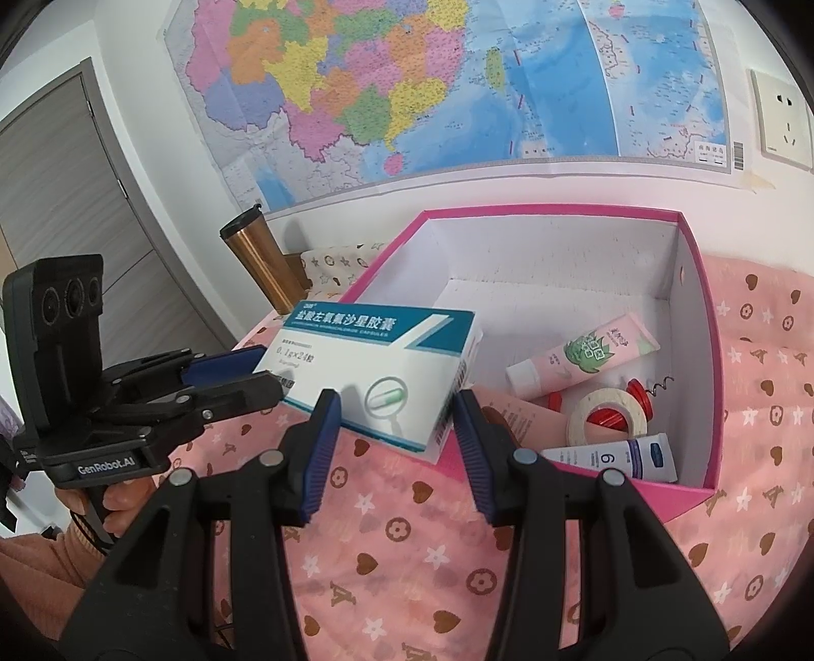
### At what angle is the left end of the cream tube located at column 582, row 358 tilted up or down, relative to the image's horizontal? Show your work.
Ends: left column 510, row 388; right column 651, row 323
Result: 25 deg down

